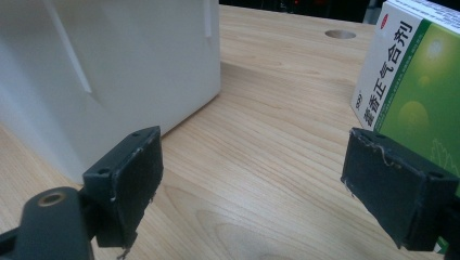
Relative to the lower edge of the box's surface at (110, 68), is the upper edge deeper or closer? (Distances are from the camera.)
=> closer
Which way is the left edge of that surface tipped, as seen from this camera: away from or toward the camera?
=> toward the camera
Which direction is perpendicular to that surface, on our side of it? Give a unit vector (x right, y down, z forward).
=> [0.83, 0.36, -0.42]
